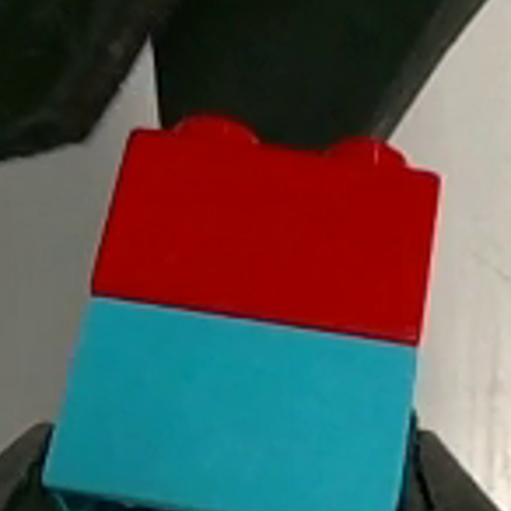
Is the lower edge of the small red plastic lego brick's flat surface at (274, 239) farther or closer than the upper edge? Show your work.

Normal (right, down, forward): (0.03, -0.41, -0.91)
Result: Closer.

